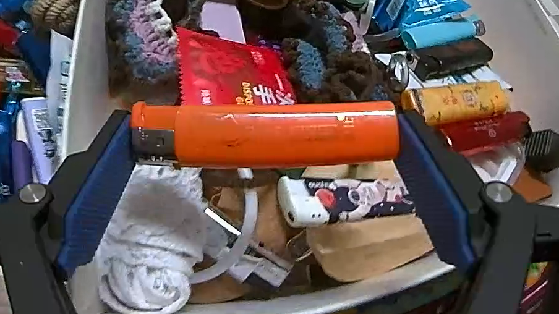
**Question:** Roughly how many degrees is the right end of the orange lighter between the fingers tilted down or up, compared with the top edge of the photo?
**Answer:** 0°.

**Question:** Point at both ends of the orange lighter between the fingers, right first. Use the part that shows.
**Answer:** (398, 132) and (130, 134)

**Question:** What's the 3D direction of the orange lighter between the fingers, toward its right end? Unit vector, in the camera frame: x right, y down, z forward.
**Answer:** x=1.00, y=-0.01, z=0.03

